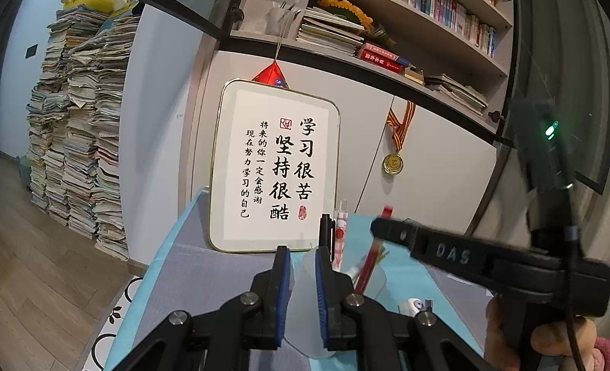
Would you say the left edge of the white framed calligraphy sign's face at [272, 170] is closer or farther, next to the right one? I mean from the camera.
closer
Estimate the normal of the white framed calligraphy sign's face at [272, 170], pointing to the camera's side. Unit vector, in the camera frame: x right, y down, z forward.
[0.45, -0.01, -0.89]
